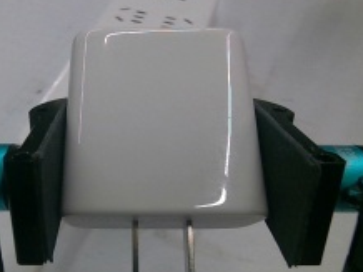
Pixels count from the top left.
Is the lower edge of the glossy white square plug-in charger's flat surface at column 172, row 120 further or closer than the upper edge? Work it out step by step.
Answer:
Normal (right, down, forward): [0.15, -0.39, -0.91]
Result: Closer.
